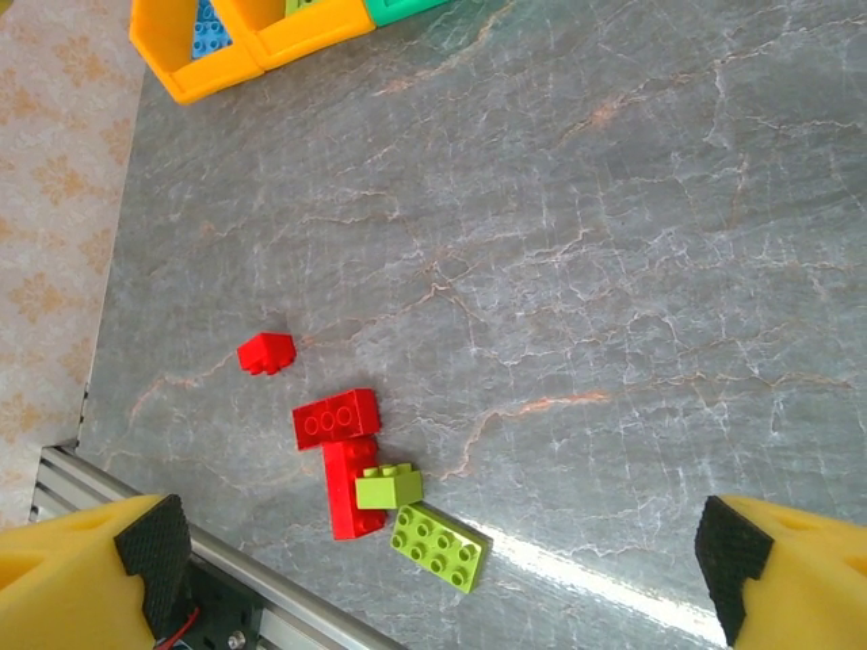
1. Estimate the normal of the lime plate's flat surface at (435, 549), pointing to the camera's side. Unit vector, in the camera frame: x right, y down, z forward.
(-0.51, -0.09, -0.86)
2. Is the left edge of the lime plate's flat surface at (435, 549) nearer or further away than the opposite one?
Further away.
